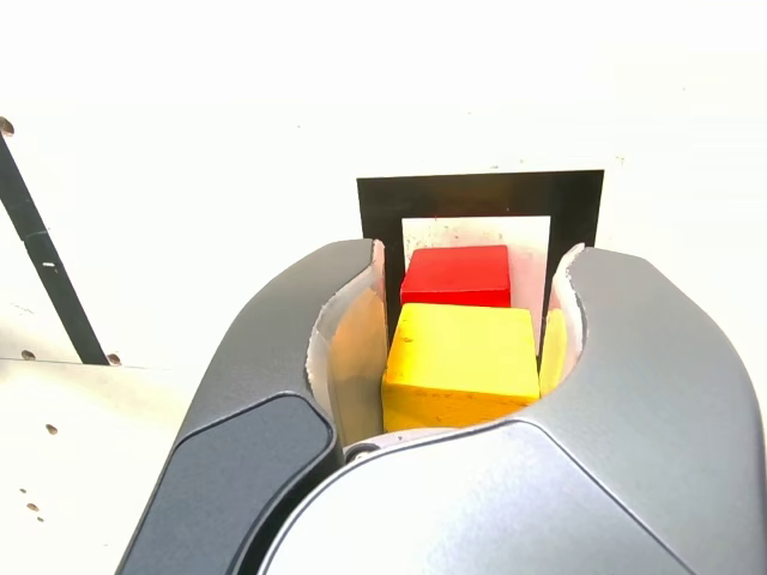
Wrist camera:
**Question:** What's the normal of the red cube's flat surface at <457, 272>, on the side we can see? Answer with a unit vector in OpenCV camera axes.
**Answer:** [-0.11, -0.87, -0.47]

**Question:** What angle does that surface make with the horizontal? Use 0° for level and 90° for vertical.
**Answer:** 89°.

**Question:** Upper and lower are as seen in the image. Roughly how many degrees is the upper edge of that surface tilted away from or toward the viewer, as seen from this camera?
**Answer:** Away from the viewer by 63°.

